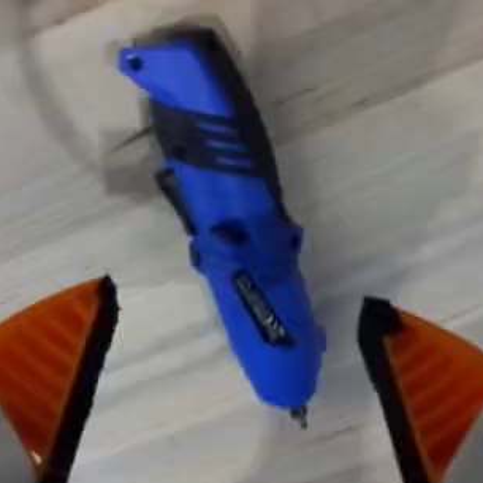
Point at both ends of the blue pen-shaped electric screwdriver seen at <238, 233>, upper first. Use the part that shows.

<175, 31> and <298, 425>

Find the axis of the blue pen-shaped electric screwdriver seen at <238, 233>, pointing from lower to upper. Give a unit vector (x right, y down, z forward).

x=-0.28, y=-0.90, z=-0.33

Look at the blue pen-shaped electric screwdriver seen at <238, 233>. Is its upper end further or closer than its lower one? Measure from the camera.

closer

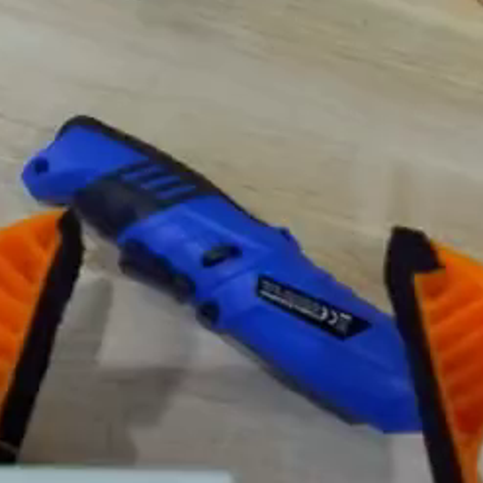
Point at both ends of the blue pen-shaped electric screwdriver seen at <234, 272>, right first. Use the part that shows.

<424, 420> and <54, 130>

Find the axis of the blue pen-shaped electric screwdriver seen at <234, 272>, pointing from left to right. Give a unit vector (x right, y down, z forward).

x=0.78, y=0.60, z=-0.17

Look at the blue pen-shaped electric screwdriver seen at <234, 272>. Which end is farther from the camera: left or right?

left

